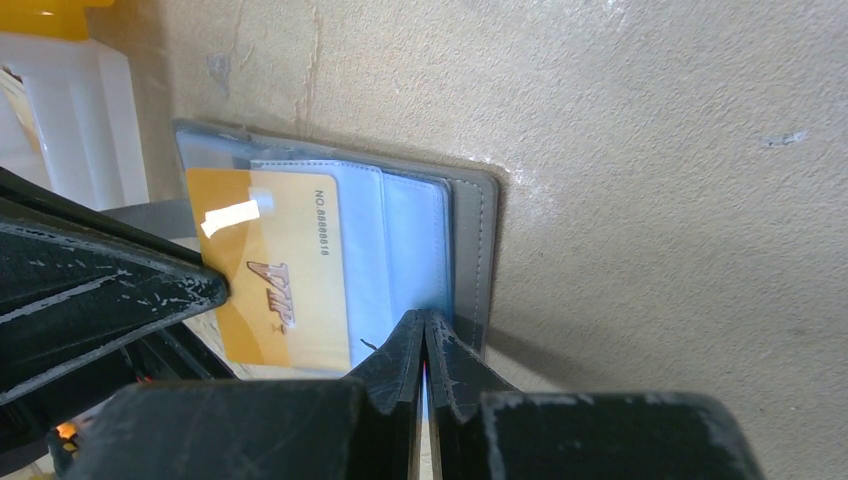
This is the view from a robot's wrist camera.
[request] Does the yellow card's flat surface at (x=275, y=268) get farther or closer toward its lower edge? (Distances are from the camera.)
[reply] farther
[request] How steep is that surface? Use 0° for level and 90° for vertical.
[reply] 22 degrees
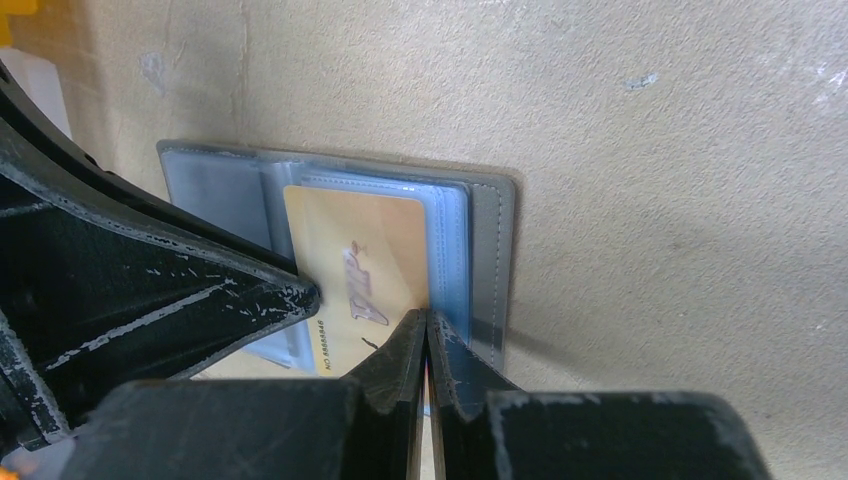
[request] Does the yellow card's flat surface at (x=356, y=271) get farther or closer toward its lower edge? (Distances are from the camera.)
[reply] farther
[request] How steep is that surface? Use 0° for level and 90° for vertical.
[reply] 3 degrees
